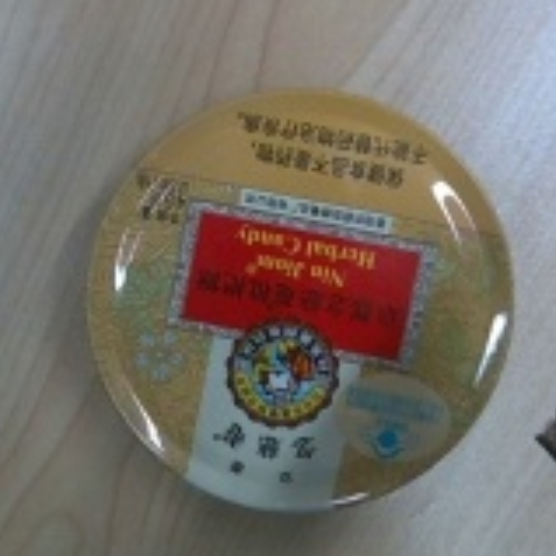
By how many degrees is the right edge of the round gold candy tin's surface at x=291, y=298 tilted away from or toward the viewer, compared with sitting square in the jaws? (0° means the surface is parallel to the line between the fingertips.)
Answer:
toward the viewer by 4°
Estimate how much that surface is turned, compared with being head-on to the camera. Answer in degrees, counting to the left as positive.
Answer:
-3
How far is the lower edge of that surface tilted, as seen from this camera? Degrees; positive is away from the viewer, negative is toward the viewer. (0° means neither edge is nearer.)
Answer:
6
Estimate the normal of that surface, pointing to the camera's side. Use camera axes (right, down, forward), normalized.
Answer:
x=0.03, y=0.07, z=-1.00
